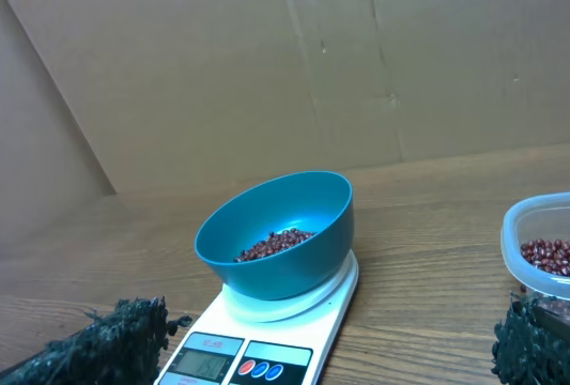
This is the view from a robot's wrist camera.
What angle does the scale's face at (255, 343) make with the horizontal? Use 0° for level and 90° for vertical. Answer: 5°
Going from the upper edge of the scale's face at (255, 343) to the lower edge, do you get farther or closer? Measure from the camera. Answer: Closer
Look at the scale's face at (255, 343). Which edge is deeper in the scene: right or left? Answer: The left edge
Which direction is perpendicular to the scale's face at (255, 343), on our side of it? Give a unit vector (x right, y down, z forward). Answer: (-0.36, -0.81, -0.45)
